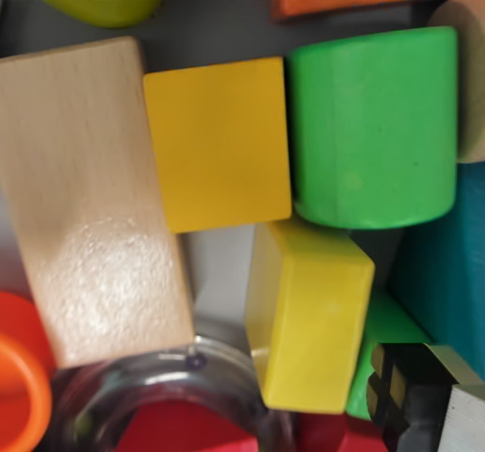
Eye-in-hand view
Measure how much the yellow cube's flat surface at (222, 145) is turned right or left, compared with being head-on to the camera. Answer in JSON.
{"direction": "right", "degrees": 5}
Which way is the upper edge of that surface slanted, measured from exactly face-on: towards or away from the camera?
towards
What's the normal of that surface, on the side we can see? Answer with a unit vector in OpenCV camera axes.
x=0.12, y=0.31, z=-0.94
